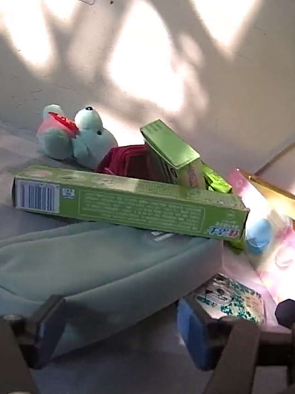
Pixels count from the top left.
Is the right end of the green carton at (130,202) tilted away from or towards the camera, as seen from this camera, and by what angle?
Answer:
towards by 5 deg
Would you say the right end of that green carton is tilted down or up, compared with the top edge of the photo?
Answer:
down
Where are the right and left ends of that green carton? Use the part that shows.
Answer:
(246,220) and (13,186)
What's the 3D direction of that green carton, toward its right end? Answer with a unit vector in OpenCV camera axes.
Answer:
[0.99, 0.14, -0.03]
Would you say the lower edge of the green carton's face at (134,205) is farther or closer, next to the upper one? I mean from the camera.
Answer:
farther
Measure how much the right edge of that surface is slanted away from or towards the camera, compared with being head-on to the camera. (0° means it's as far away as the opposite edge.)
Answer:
towards by 5 deg
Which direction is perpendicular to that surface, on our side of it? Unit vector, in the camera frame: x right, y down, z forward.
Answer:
[-0.05, 0.24, -0.97]
